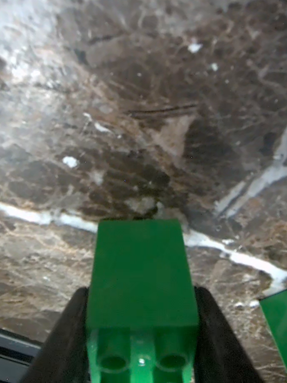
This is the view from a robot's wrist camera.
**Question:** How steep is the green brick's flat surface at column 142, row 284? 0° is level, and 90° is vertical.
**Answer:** 88°

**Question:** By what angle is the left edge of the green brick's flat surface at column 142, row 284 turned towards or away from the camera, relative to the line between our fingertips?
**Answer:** 1° towards

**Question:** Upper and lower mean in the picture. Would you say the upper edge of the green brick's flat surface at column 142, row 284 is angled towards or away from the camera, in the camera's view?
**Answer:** away

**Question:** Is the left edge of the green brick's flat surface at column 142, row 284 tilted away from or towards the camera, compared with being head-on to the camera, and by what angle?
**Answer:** 1° towards

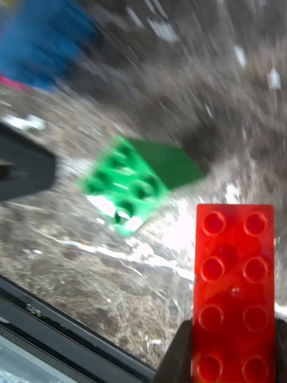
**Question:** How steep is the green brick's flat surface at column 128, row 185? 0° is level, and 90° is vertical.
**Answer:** 3°

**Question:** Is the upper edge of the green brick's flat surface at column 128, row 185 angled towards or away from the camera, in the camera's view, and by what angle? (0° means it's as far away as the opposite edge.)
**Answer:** 9° towards

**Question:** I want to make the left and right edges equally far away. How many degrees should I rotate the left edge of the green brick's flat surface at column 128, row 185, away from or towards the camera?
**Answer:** turn it 28° towards the camera

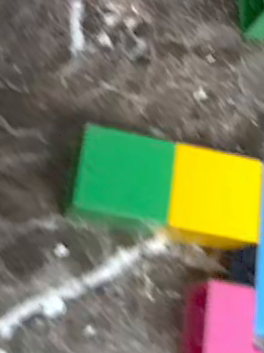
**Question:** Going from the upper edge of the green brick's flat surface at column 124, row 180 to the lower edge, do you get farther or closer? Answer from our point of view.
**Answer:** closer

